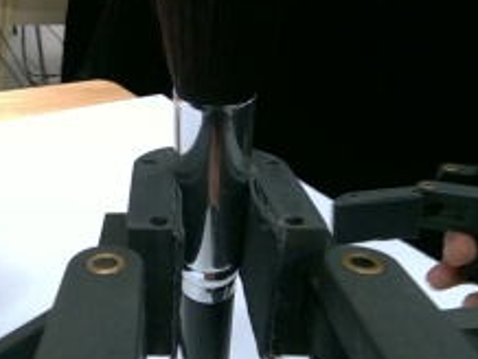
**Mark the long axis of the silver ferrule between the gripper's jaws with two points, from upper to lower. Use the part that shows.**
x=220, y=96 and x=209, y=302

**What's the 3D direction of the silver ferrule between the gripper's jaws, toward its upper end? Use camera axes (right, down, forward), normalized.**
(0.07, -0.89, -0.44)

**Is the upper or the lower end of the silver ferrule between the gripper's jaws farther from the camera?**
lower

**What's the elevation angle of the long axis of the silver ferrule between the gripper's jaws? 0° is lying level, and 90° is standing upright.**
75°

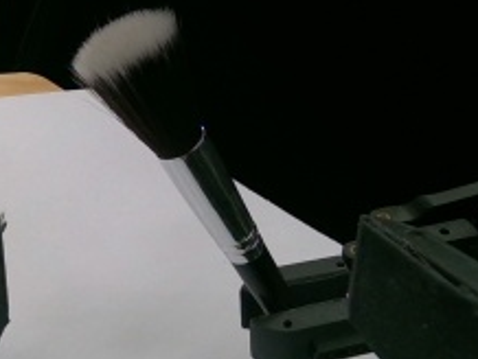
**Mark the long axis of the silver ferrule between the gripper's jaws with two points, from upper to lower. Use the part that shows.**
x=183, y=146 and x=252, y=260

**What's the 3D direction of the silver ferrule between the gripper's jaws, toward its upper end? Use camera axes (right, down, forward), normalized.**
(-0.35, -0.66, -0.66)

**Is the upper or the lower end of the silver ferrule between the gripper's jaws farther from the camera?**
lower

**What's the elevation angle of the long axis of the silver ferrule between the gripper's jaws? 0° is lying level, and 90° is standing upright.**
42°

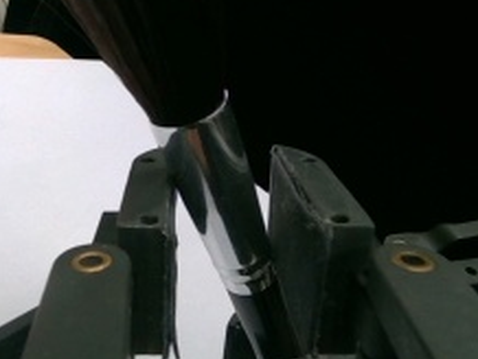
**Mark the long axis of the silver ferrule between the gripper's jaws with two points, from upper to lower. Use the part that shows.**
x=188, y=113 and x=257, y=292

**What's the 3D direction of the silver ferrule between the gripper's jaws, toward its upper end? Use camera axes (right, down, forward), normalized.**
(-0.22, -0.67, -0.71)

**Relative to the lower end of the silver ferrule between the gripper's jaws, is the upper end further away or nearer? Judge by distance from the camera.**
nearer

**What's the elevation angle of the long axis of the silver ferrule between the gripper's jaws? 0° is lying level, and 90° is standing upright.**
45°

